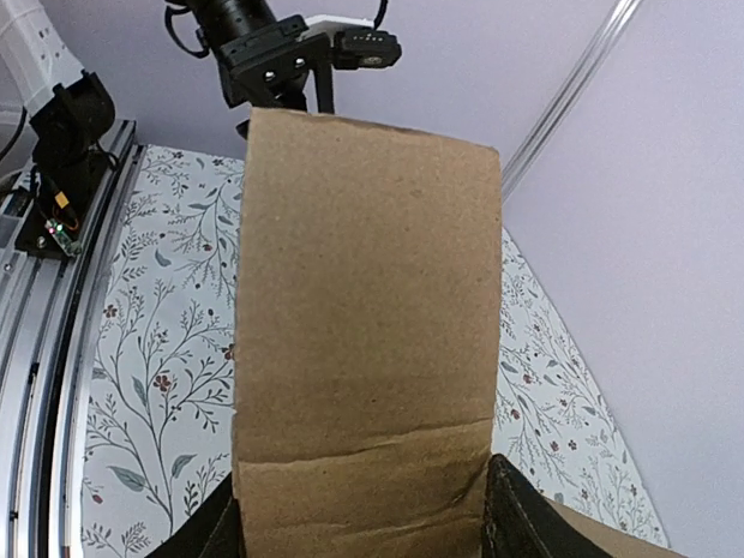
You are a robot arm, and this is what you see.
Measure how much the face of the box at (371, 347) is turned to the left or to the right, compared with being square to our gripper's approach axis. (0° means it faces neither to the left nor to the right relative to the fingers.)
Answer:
20 degrees to the right
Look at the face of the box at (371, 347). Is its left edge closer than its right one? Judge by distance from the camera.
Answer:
yes
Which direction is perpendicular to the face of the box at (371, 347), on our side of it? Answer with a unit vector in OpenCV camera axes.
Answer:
x=0.31, y=-0.02, z=-0.95
